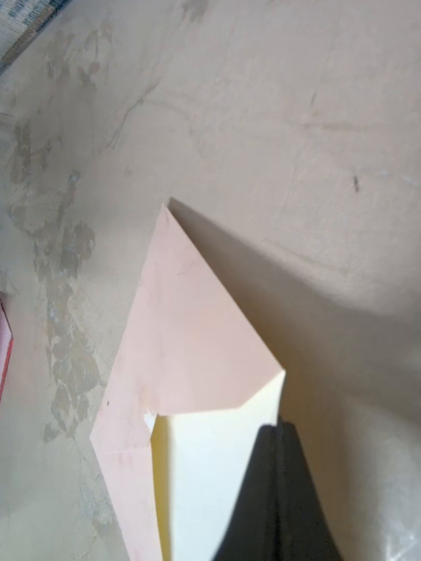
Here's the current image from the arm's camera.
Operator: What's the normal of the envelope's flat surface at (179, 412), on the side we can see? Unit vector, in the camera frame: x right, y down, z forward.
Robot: [-0.80, 0.01, -0.61]
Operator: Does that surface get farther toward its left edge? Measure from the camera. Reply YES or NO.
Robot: YES
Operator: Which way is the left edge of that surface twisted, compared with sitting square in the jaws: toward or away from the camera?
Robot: Away
